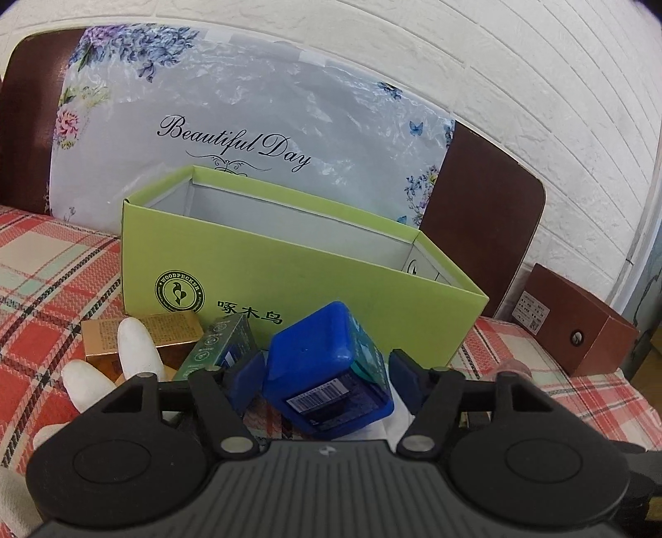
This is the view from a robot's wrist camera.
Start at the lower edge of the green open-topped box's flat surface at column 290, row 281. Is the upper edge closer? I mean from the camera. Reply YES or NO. YES
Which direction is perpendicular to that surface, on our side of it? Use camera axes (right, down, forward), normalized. x=0.12, y=0.47, z=-0.88
